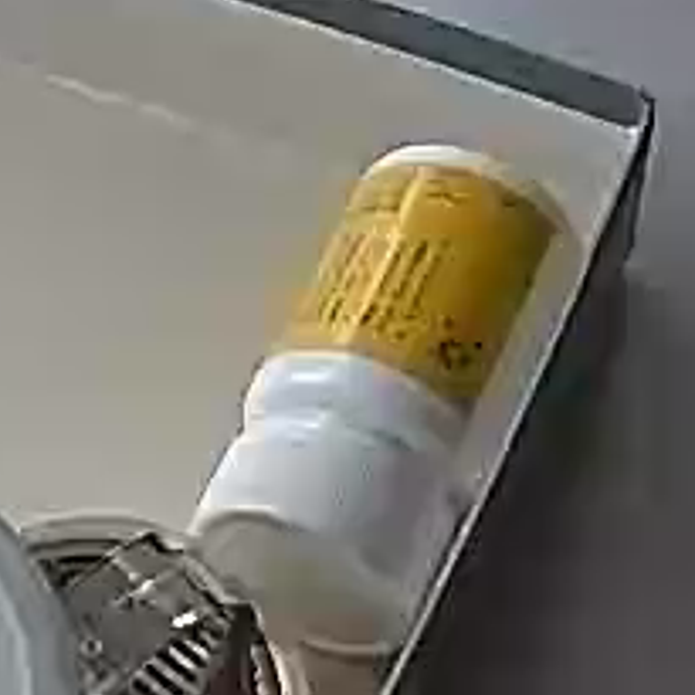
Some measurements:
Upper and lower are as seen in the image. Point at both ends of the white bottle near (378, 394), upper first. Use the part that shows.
(475, 154) and (275, 632)
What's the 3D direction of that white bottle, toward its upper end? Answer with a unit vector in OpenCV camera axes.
(0.35, -0.80, 0.49)
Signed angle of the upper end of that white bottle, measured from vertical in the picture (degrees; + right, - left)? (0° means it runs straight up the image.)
23
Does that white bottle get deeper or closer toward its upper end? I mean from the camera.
Deeper
